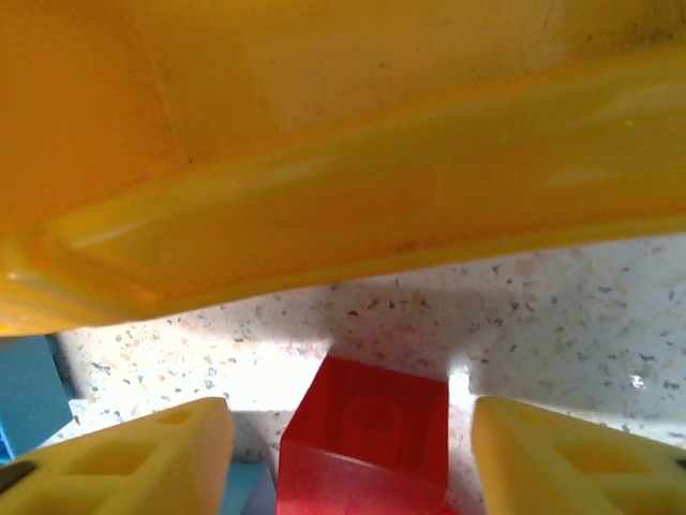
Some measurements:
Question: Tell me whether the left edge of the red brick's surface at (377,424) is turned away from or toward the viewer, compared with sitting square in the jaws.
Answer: Toward the viewer.

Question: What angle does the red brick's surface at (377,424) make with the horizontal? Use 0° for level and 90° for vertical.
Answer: 90 degrees.

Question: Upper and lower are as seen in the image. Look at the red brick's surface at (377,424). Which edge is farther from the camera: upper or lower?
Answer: The upper edge.

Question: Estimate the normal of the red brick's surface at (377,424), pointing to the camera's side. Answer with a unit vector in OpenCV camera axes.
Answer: [0.12, -0.93, -0.35]

